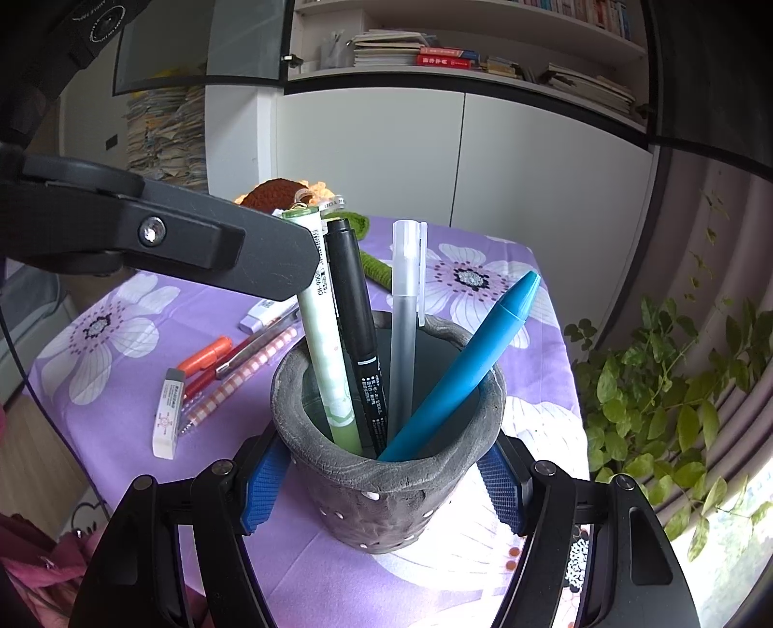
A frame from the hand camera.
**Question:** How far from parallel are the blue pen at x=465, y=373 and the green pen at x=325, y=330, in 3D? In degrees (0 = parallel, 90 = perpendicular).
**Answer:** 32 deg.

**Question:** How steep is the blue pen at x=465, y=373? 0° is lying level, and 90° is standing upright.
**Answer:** 61 deg.

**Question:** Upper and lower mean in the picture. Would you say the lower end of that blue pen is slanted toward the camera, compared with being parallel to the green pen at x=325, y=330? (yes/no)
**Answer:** Yes.

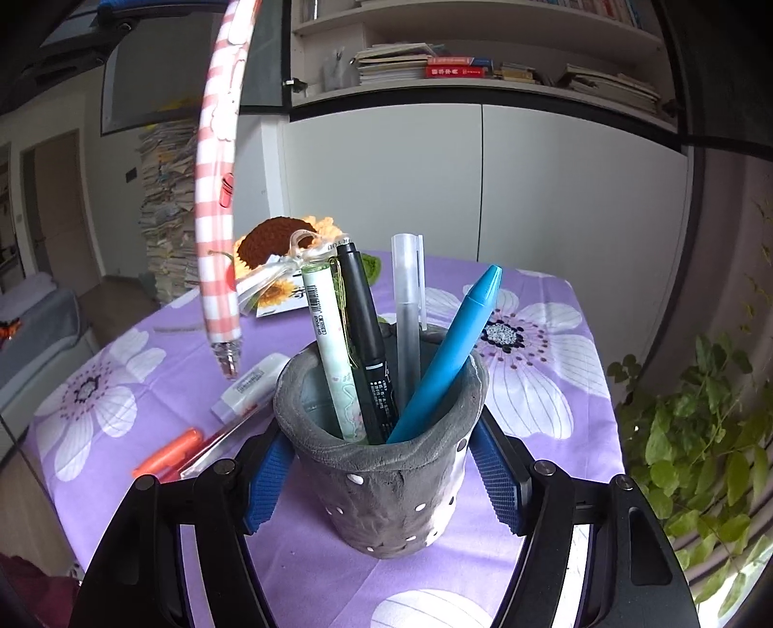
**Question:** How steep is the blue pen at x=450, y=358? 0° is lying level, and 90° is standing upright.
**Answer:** 62 deg.

